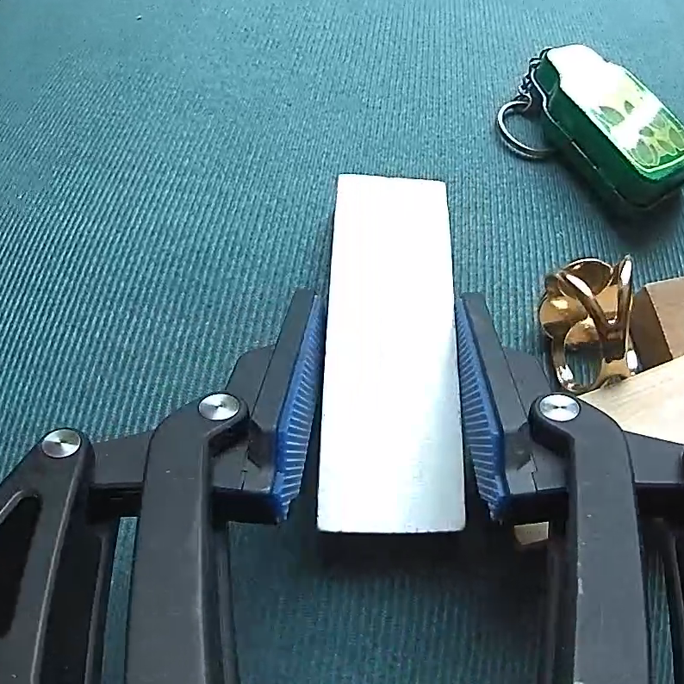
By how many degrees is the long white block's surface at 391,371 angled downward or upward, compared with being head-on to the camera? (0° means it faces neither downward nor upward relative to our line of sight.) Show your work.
Normal (right, down, forward): [0.02, -0.35, -0.94]
Result: upward by 18 degrees
